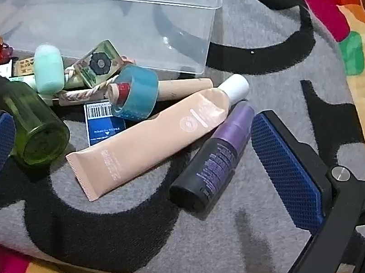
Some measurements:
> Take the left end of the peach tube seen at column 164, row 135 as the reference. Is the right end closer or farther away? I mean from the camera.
farther away
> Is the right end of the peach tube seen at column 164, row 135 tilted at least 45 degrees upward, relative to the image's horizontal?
no
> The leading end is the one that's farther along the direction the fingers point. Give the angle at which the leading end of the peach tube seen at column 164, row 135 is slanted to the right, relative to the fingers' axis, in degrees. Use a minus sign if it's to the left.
61
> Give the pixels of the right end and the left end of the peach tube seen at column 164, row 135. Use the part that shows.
column 248, row 82 and column 77, row 180
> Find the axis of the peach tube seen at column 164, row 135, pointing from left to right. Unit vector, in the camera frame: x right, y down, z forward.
x=0.77, y=-0.48, z=0.41
